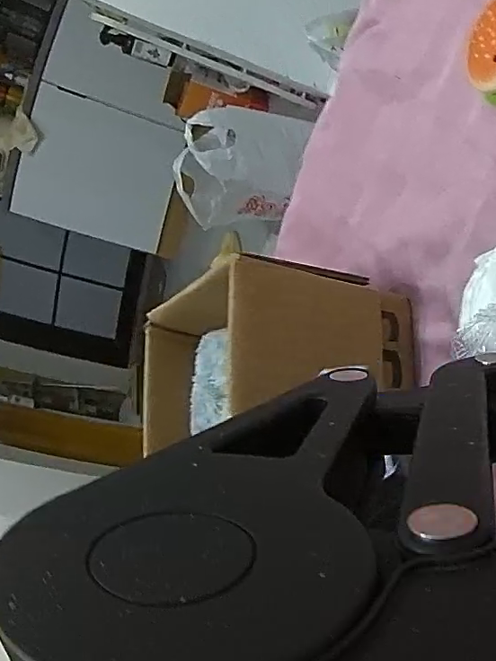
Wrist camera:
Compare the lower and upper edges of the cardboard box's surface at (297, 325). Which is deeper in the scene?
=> the upper edge
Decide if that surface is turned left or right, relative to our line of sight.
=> right
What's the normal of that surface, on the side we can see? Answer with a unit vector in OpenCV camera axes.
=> (0.30, -0.19, -0.93)
